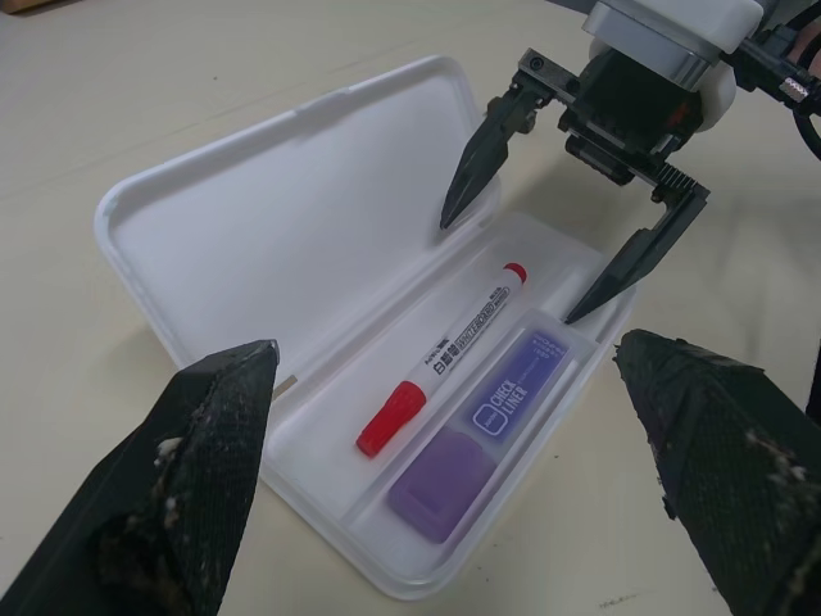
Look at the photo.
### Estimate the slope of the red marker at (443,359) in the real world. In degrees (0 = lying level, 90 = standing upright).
0 deg

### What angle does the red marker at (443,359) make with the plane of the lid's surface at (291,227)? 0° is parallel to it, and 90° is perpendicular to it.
2 deg

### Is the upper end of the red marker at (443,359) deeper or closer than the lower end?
deeper

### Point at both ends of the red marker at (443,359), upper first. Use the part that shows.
(522,266) and (363,452)

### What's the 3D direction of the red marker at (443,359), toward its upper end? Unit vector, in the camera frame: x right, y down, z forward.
x=0.57, y=-0.57, z=0.59

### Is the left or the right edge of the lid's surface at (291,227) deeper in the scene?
the right edge

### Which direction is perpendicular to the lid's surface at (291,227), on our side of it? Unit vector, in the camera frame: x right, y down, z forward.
x=0.71, y=0.06, z=-0.70

